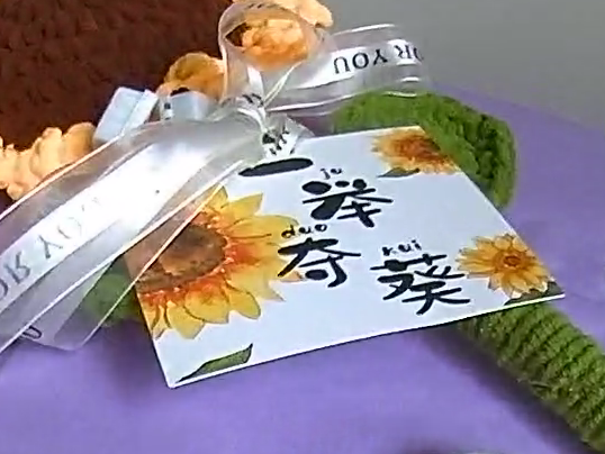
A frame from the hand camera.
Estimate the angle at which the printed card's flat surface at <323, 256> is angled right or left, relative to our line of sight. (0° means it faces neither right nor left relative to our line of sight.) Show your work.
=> Normal (right, down, forward): x=0.03, y=-0.76, z=-0.65
Result: right by 5°
